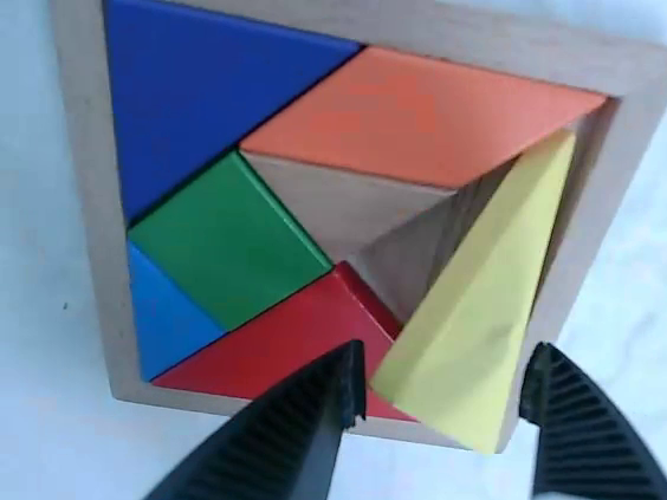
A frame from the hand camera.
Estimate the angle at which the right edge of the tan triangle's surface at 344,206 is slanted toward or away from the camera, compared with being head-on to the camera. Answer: 7° toward the camera
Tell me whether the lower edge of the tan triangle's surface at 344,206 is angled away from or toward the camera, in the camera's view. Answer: Away from the camera
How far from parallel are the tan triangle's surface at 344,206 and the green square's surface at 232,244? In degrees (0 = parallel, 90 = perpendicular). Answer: 3°
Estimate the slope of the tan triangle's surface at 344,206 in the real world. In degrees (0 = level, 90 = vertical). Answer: 3°
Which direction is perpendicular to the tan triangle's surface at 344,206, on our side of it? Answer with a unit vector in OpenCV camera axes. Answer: x=-0.12, y=0.56, z=-0.82
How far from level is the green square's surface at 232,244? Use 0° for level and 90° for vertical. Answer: 1°
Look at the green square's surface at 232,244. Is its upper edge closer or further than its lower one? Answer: Closer
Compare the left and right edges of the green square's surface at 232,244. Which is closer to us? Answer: The right edge
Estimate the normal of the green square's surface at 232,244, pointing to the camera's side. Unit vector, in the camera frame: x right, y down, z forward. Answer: x=-0.13, y=0.52, z=-0.85
